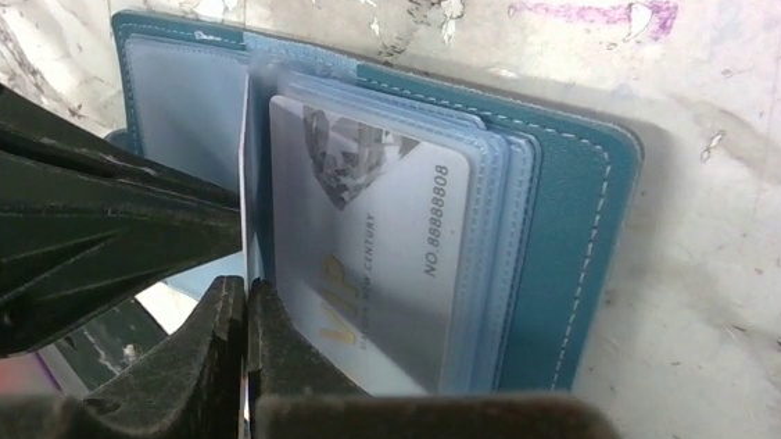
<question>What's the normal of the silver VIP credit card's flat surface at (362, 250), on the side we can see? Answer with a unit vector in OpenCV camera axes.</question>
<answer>x=-0.57, y=0.37, z=-0.73</answer>
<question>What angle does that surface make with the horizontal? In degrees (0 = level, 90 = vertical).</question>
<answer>1 degree</answer>
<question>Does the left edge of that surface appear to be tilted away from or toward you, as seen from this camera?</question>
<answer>away from me</answer>
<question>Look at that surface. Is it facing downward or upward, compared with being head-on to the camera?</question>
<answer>downward</answer>
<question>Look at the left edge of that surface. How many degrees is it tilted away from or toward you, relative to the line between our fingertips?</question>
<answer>45 degrees away from me</answer>
